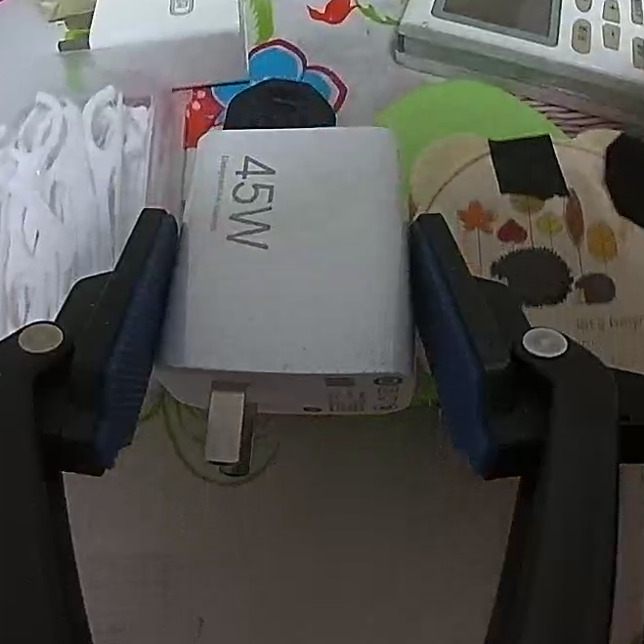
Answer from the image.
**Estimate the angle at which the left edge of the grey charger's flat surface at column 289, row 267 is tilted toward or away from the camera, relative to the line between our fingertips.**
4 degrees away from the camera

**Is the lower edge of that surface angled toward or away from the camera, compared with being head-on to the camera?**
toward the camera

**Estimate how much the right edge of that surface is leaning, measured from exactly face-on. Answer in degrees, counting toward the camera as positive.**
4

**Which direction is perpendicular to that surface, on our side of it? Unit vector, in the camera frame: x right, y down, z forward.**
[-0.01, -0.36, -0.93]

